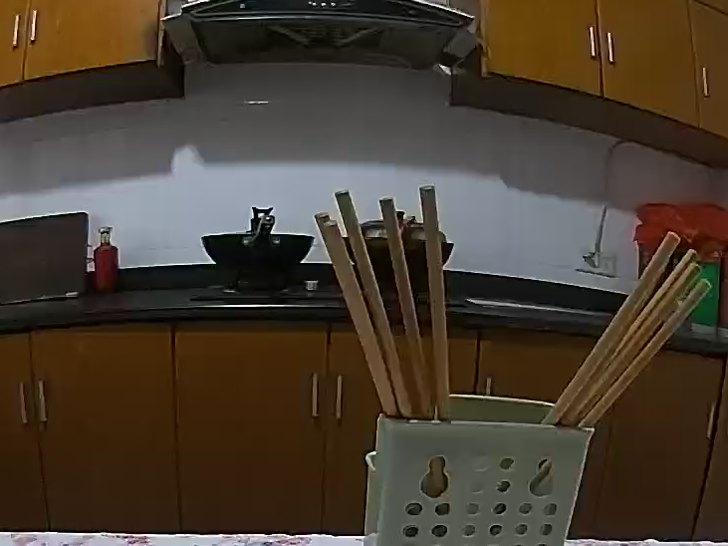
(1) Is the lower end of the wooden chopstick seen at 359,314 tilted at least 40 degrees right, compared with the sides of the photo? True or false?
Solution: false
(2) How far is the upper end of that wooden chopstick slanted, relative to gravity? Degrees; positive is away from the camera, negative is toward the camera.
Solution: -21
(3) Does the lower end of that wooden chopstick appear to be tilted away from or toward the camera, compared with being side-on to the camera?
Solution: away
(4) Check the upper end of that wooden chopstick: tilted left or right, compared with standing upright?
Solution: left
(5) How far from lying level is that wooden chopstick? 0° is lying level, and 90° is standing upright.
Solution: 62 degrees
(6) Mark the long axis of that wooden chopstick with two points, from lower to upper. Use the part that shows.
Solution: 392,417 and 322,212
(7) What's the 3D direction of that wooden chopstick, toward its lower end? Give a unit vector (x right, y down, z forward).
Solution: [0.28, 0.90, 0.34]
